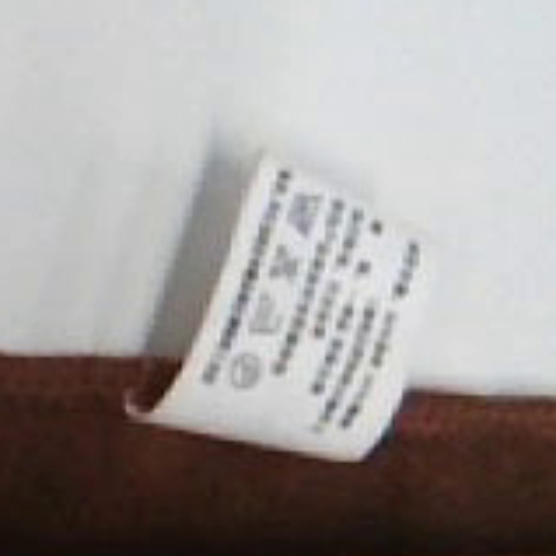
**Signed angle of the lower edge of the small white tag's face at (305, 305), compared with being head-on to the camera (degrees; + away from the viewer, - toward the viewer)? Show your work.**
Normal (right, down, forward): [0.53, -0.10, -0.84]
Result: -6

